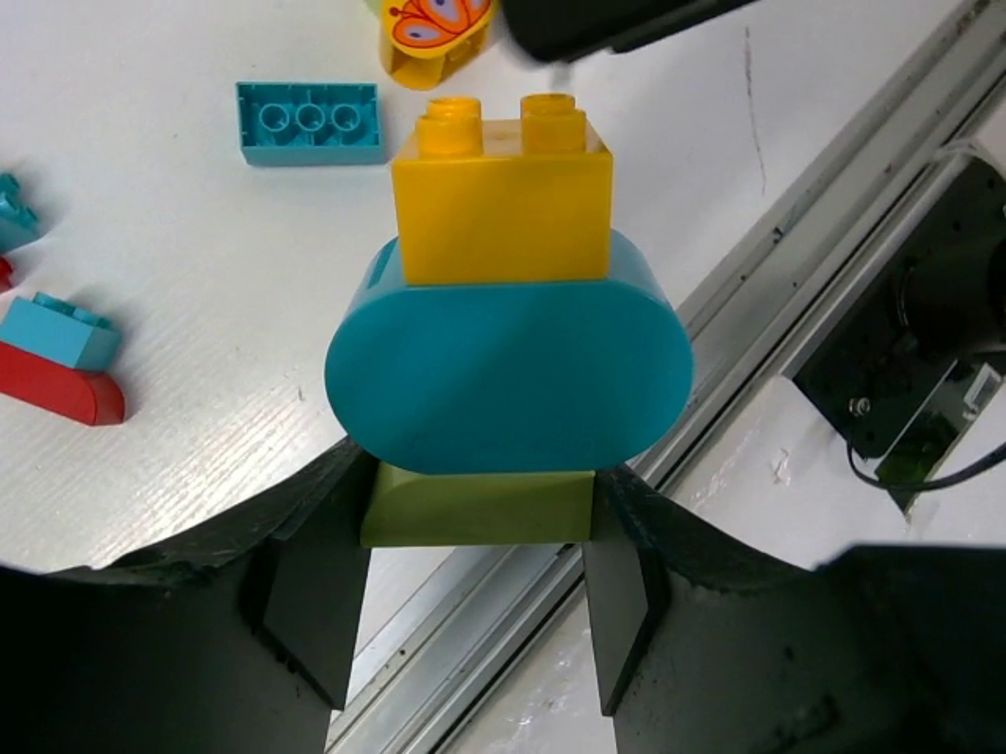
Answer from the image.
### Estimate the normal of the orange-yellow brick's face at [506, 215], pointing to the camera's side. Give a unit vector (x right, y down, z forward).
x=0.03, y=0.46, z=-0.89

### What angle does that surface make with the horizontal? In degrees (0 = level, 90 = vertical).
33 degrees

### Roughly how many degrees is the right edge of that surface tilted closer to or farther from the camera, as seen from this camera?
farther from the camera by 2 degrees

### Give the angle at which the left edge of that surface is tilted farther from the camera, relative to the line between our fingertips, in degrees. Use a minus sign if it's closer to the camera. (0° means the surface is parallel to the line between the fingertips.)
-2

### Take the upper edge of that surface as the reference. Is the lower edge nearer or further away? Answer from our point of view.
further away

